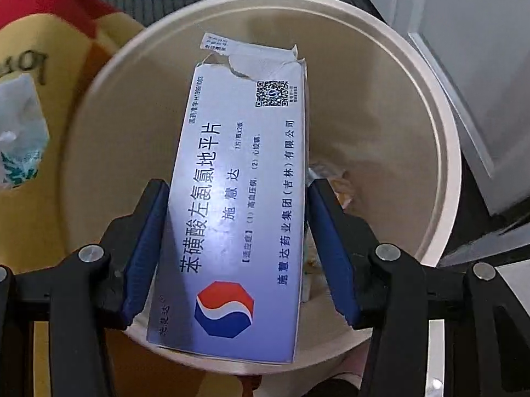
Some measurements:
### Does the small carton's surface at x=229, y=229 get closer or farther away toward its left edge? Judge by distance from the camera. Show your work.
Normal (right, down, forward): (-0.08, -0.32, -0.94)
Result: Farther away.

